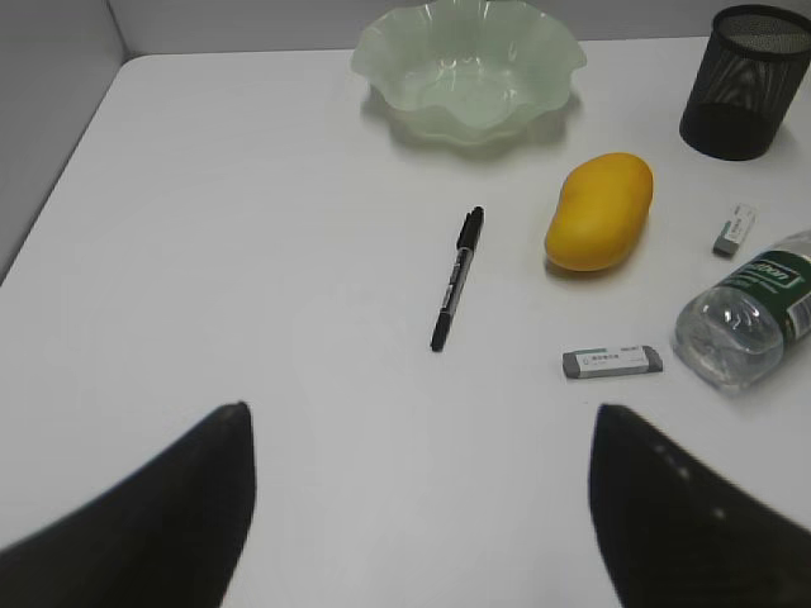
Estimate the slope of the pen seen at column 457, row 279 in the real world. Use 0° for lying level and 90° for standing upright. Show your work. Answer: Ends: upper column 478, row 206; lower column 435, row 351
Axis, lower to upper (right, down, forward): [0.27, -0.74, 0.61]
Up: [0.01, -0.66, -0.75]
Result: 2°
